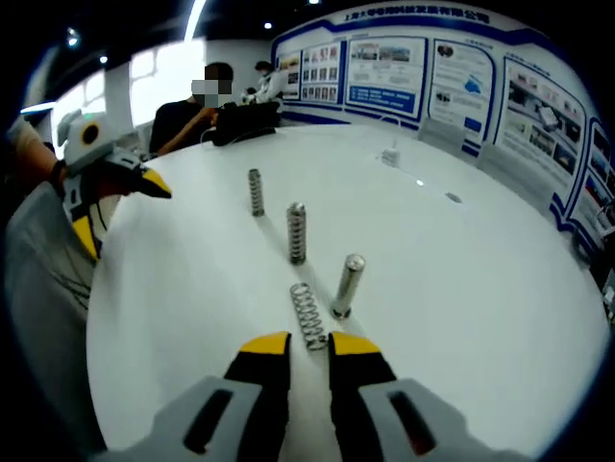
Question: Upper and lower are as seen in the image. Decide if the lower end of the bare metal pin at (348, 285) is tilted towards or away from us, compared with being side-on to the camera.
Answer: away

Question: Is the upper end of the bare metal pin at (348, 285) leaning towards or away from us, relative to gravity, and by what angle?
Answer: 0°

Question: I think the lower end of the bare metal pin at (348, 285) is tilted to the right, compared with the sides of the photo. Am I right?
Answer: no

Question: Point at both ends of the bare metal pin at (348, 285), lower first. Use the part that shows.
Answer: (337, 316) and (358, 254)

